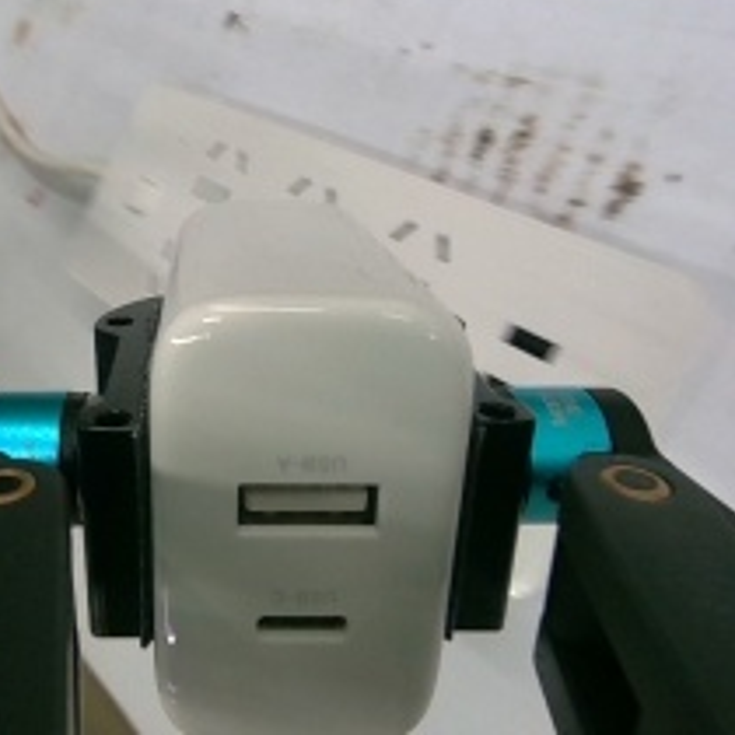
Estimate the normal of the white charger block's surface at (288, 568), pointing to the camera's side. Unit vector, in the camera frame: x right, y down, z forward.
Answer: (0.18, 0.36, -0.92)
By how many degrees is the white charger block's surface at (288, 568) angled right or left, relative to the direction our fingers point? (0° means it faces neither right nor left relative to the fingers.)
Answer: left by 2 degrees
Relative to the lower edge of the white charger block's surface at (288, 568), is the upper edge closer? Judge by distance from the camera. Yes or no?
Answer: yes
